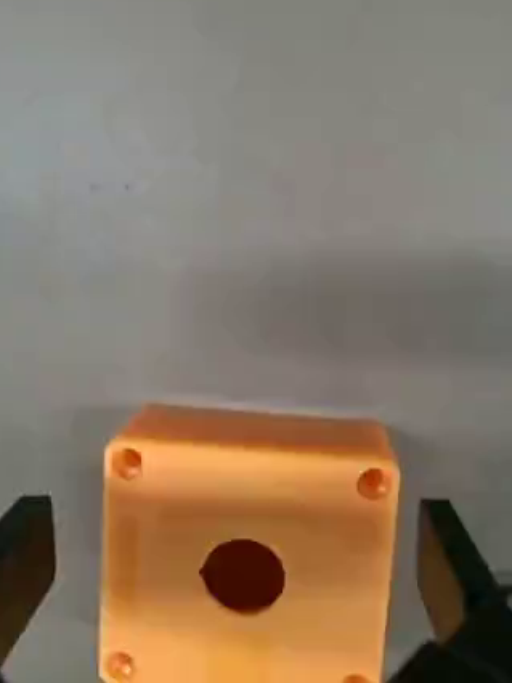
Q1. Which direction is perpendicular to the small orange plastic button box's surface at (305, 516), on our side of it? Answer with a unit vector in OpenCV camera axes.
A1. [-0.08, 0.17, -0.98]

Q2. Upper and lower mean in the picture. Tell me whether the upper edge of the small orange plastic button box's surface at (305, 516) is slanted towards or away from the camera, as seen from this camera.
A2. towards

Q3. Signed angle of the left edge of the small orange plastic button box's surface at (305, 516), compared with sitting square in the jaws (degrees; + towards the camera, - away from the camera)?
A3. -2

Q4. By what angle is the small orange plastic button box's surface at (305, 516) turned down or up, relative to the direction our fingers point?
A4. up by 1°

